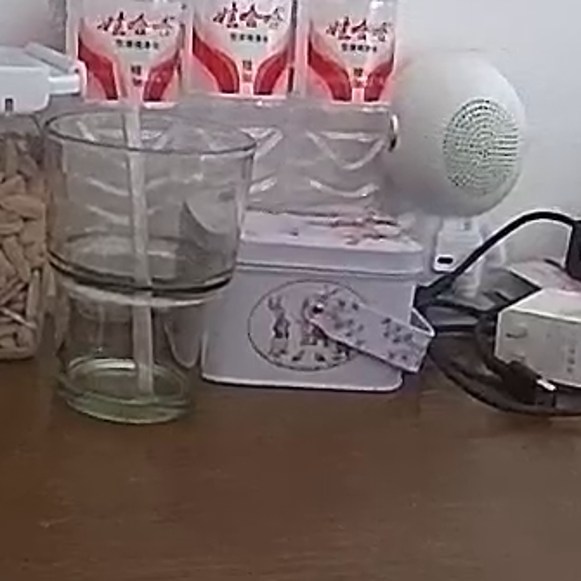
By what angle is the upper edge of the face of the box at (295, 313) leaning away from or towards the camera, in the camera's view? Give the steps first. Normal (right, down, forward): x=0.32, y=0.22, z=-0.92
Result: 14 degrees towards
